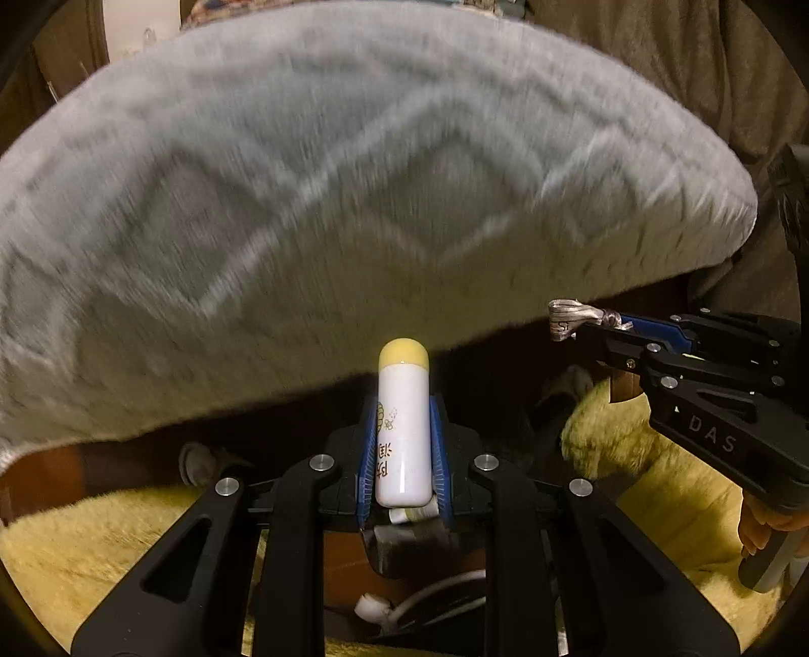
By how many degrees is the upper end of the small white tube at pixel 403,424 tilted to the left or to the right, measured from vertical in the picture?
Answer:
3° right
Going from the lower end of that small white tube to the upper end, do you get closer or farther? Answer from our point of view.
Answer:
farther
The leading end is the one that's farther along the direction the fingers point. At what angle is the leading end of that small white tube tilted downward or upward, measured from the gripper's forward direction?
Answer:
36° up
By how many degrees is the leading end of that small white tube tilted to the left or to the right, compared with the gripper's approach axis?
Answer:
3° right
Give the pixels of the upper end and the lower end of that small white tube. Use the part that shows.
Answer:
406,338 and 399,508
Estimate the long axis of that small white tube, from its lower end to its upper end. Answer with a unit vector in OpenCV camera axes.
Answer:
x=0.04, y=-0.78, z=0.62
